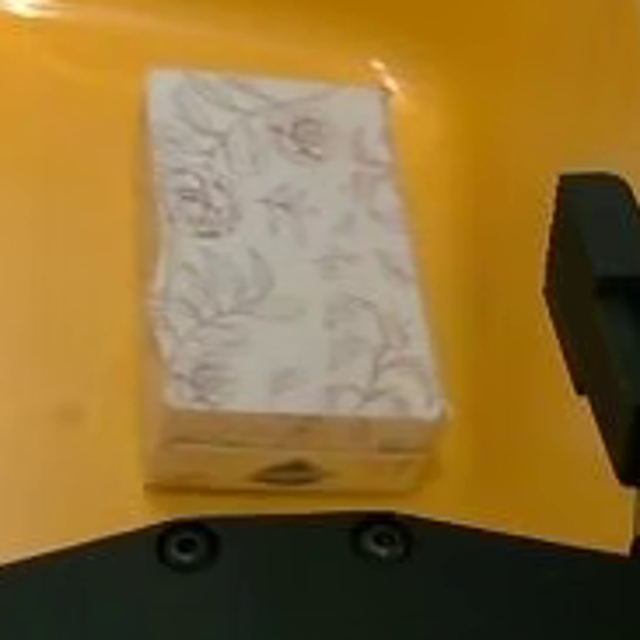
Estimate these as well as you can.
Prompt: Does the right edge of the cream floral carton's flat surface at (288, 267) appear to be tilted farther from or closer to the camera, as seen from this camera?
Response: farther

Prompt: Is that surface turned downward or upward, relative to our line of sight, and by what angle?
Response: 34 degrees up

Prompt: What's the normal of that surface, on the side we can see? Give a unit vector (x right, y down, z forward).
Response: x=0.25, y=-0.51, z=-0.82

